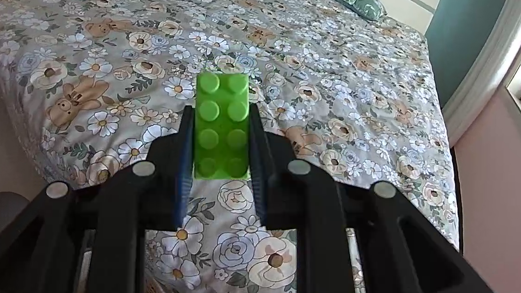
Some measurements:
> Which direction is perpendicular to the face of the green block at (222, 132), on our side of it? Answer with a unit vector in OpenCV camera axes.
x=0.19, y=0.08, z=-0.98
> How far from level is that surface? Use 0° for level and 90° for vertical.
46°.
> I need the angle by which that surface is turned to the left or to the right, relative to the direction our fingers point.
To the right by 3°.
